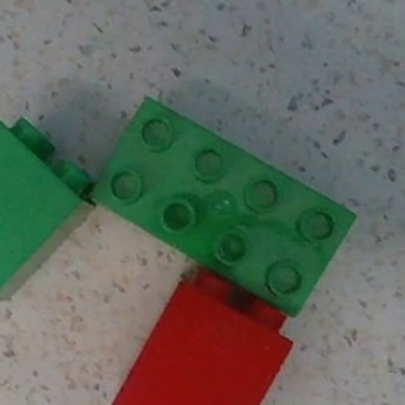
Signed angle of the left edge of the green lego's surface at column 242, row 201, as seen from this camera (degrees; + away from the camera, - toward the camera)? -6
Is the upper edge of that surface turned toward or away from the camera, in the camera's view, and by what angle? Away by 3 degrees.
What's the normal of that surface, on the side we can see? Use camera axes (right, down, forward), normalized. x=0.04, y=-0.05, z=-1.00
